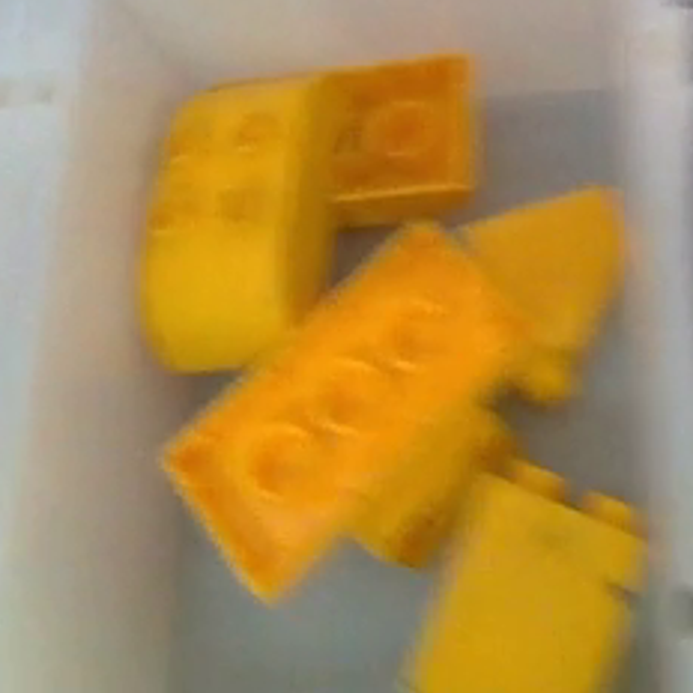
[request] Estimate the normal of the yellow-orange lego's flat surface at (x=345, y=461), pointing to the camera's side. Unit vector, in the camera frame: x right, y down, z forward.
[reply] x=-0.15, y=-0.34, z=-0.93
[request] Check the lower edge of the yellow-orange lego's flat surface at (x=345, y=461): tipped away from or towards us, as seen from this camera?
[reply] towards
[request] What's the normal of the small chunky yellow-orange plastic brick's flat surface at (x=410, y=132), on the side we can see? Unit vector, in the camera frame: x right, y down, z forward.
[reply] x=-0.30, y=-0.13, z=-0.94
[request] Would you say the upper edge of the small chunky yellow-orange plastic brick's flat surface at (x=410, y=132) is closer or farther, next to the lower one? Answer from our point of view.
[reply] farther
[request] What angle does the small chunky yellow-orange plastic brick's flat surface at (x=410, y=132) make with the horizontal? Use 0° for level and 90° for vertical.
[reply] 6 degrees
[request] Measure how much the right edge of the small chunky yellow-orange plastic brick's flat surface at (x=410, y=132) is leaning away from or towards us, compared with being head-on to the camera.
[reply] 15 degrees towards
